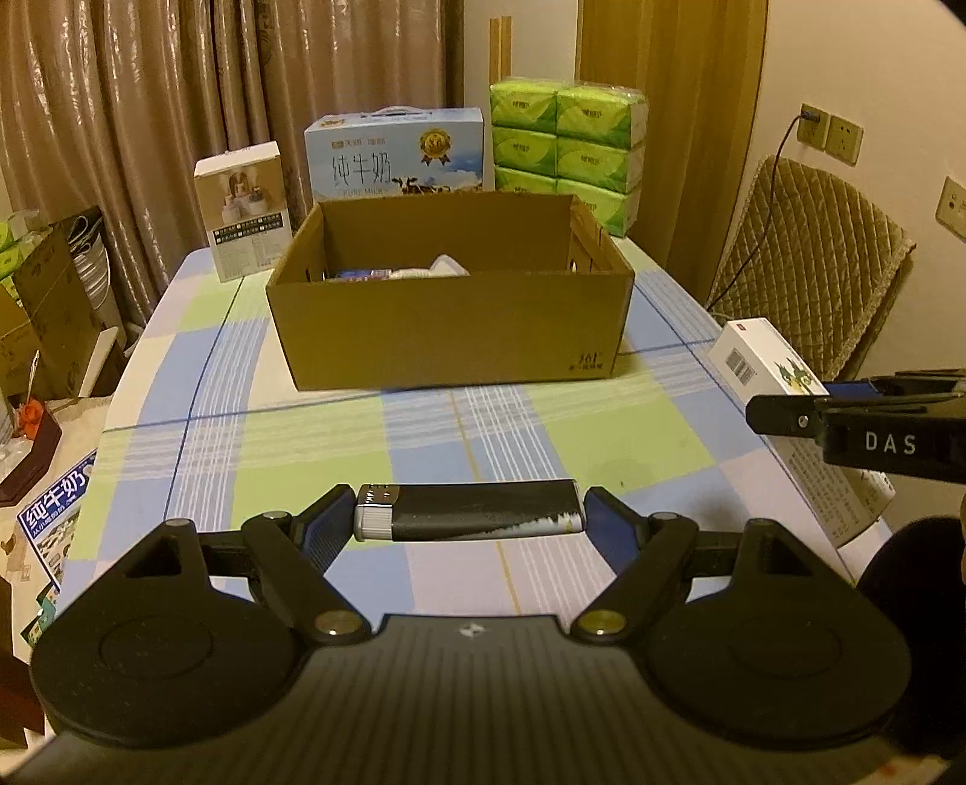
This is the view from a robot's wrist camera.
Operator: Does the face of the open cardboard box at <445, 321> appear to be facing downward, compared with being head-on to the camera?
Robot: yes
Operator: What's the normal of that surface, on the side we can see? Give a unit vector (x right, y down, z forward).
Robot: [0.09, 0.71, -0.70]
